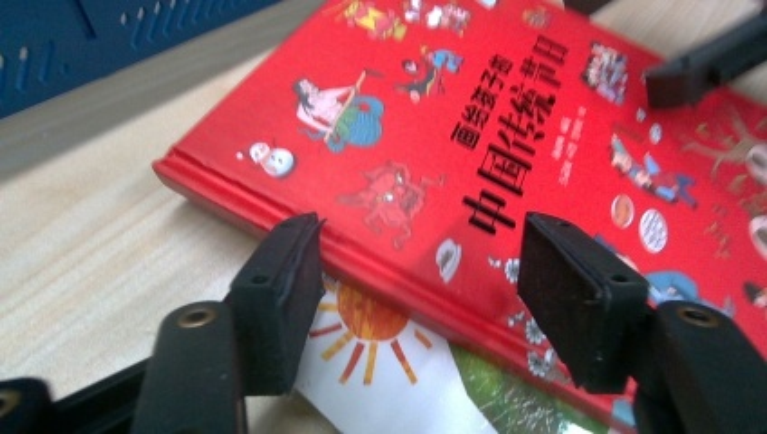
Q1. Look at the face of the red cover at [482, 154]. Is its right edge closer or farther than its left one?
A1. farther

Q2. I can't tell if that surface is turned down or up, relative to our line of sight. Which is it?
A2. up

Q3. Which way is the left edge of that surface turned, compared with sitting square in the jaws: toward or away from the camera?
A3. toward

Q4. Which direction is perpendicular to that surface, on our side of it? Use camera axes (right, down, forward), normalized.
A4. x=0.17, y=-0.46, z=-0.87

